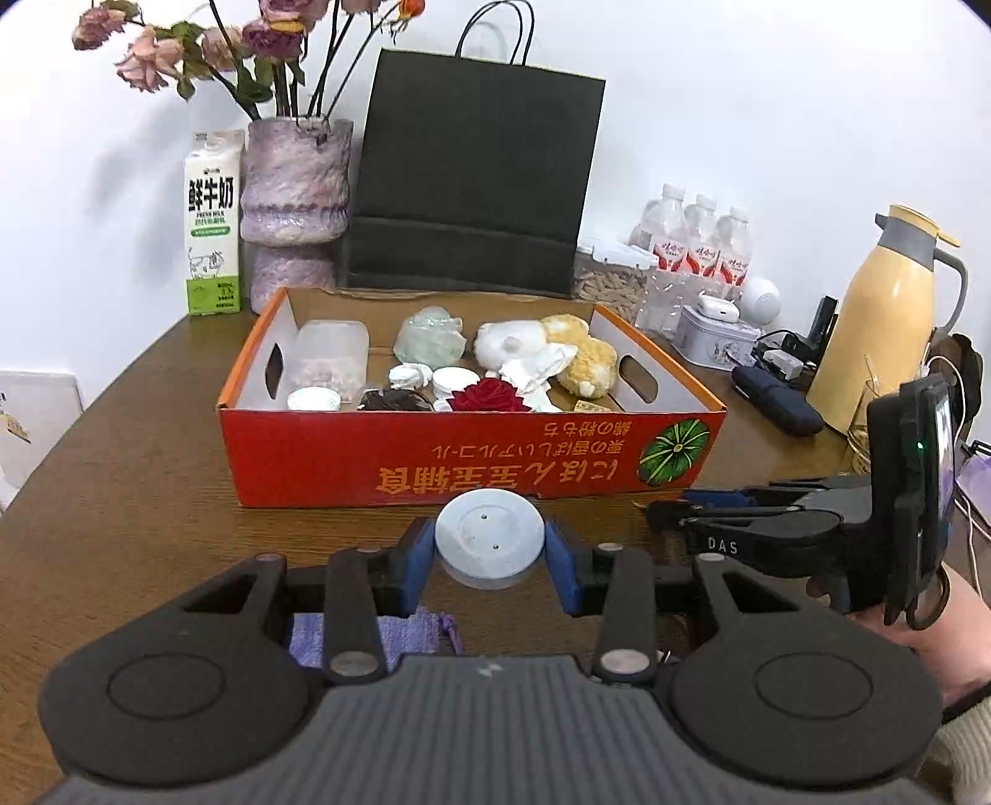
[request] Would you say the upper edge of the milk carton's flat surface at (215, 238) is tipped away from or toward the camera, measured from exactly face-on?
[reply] toward
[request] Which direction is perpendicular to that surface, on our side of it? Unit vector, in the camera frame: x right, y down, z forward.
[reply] [0.36, 0.48, -0.80]
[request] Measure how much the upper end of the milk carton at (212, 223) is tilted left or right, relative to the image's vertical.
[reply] left by 1°
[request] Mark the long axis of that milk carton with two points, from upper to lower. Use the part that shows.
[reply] (215, 131) and (217, 315)
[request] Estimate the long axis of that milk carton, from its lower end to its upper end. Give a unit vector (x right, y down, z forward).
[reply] [0.13, -0.88, -0.47]
